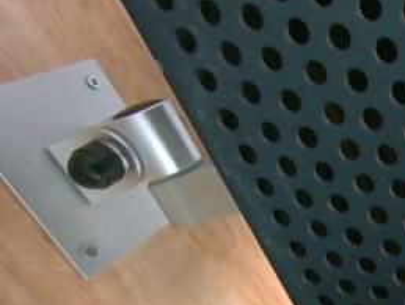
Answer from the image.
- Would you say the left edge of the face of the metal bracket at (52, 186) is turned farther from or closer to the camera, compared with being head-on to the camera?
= Closer
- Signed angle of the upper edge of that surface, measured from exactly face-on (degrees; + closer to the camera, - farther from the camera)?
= -22
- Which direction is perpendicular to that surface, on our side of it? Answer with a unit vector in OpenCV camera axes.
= x=0.69, y=-0.34, z=-0.64
